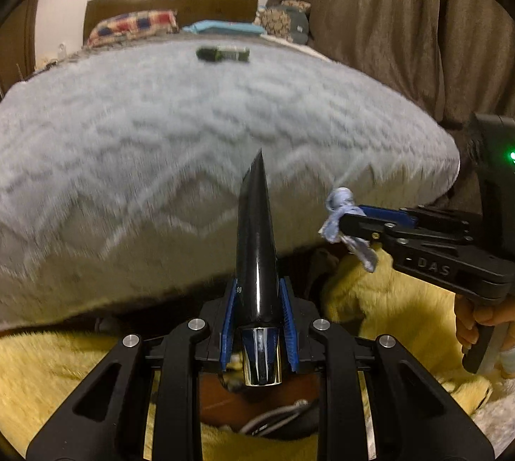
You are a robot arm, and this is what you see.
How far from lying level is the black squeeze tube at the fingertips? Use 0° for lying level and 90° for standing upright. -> 1 deg
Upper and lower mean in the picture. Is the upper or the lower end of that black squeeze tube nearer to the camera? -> the lower end
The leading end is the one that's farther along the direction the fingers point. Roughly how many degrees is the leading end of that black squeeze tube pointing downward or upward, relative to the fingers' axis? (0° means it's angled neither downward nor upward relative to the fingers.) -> upward by 40 deg
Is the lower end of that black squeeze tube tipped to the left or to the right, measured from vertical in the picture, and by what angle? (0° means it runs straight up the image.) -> to the right by 3 deg
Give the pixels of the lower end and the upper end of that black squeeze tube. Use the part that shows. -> (263, 387) and (252, 151)
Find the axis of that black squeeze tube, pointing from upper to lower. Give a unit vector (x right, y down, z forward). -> x=0.04, y=0.82, z=-0.57
